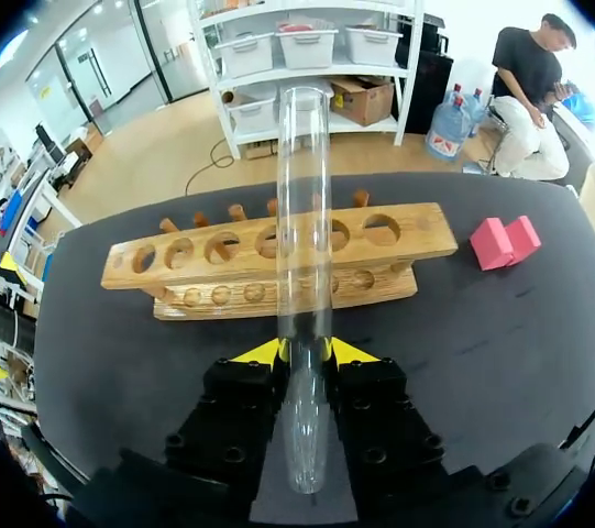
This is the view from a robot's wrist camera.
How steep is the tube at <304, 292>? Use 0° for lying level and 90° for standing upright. 20°
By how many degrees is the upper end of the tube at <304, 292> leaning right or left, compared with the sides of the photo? 1° left
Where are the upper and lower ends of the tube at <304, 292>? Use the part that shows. <304, 87> and <309, 493>
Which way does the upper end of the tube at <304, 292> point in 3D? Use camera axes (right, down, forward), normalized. (-0.01, -1.00, 0.09)
